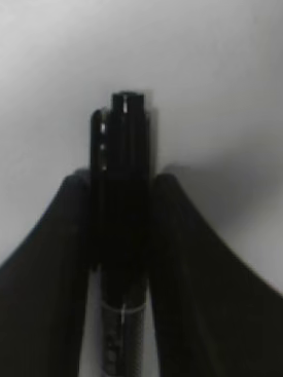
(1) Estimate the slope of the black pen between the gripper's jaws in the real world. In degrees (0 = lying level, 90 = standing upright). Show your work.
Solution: Ends: upper [116, 92]; lower [123, 376]
Axis, lower to upper (right, down, forward): [-0.02, -0.95, -0.31]
Up: [0.06, 0.31, -0.95]
Result: 0 degrees.
